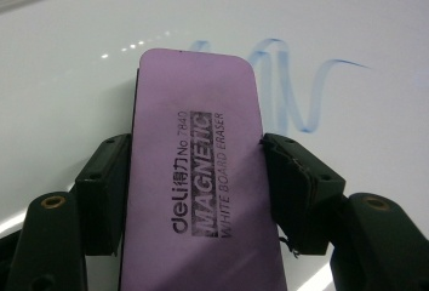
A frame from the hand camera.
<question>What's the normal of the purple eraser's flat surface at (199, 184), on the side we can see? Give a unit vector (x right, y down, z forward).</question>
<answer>x=0.24, y=-0.40, z=-0.88</answer>
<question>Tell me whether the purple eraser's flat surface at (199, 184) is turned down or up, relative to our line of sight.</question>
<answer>Up</answer>
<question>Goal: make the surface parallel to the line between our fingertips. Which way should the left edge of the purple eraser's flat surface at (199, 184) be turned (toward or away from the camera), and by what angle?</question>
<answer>Turn it away from the camera by 6 degrees</answer>
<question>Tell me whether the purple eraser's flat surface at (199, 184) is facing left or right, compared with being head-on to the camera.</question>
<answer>Right</answer>
